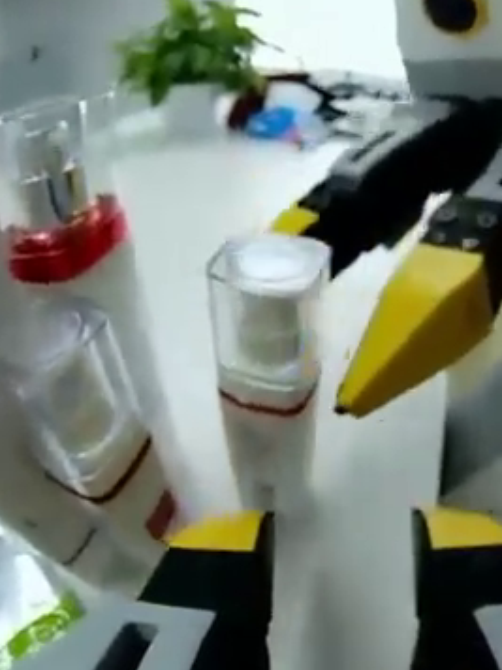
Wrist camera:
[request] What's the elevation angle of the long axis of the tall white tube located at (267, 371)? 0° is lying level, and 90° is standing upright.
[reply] 86 deg
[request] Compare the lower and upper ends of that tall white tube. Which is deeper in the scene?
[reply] The lower end
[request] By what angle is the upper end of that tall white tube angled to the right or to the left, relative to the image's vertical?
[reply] 0 deg
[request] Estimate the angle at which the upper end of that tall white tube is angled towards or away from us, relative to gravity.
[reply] 4 deg away from us
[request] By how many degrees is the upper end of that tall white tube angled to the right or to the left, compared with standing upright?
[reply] 1 deg to the right
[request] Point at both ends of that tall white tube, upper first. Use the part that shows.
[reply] (269, 234) and (270, 509)
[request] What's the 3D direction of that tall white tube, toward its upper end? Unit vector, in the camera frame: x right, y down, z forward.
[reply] (-0.02, -0.82, -0.57)
